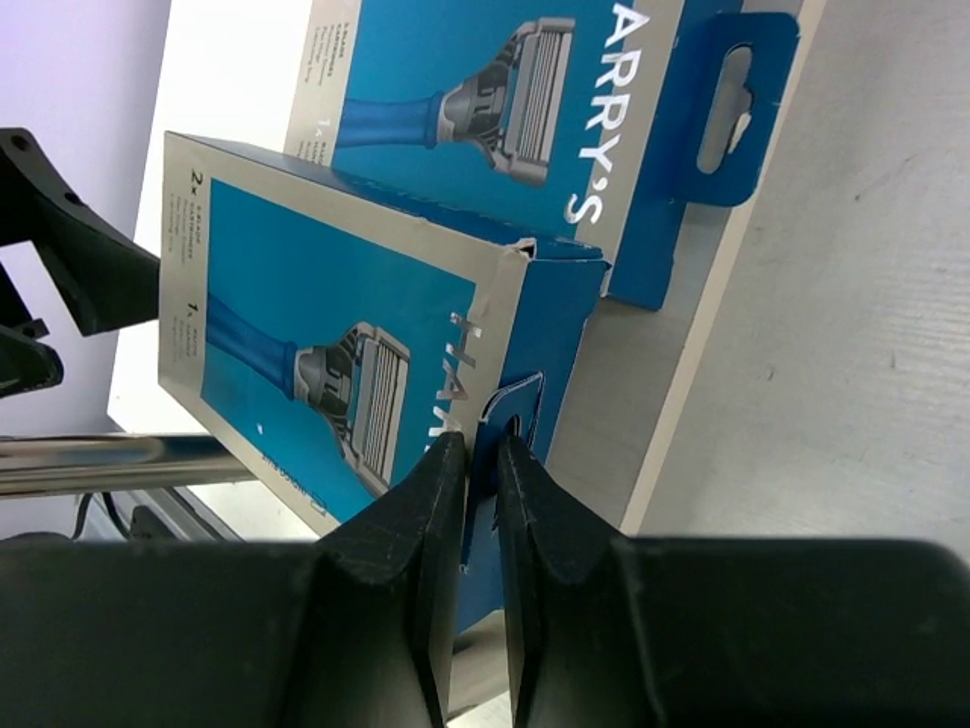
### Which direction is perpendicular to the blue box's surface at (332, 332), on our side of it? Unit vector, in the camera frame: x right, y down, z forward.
[-0.65, 0.12, -0.75]

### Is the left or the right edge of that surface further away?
Left.

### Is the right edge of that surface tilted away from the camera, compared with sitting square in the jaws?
No.

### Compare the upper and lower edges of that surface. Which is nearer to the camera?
Upper.

